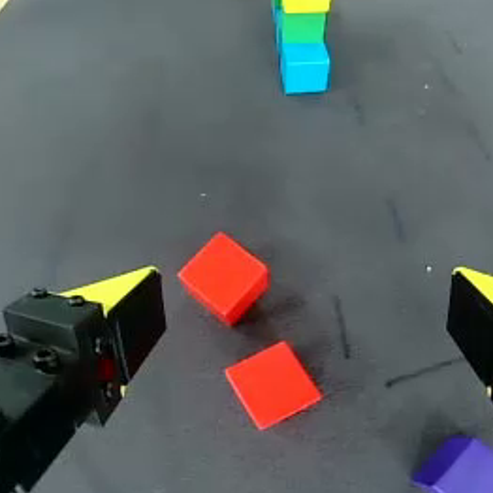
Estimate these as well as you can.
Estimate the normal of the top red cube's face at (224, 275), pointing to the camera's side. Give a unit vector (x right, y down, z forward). (-0.05, -0.38, -0.92)
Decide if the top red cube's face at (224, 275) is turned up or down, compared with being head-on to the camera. Up
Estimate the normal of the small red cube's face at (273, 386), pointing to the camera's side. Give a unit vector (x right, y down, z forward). (-0.05, -0.40, -0.91)
